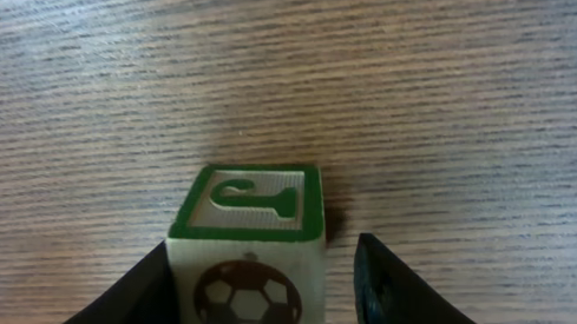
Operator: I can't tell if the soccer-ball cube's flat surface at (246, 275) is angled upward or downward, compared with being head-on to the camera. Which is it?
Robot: down
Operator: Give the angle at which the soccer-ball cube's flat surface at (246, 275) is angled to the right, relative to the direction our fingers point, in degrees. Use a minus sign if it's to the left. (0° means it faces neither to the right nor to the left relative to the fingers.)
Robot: -4
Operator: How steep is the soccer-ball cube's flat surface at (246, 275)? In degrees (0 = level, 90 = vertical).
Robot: 4°
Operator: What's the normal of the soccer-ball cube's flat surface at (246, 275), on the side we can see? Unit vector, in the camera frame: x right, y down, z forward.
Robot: [-0.04, 0.39, -0.92]
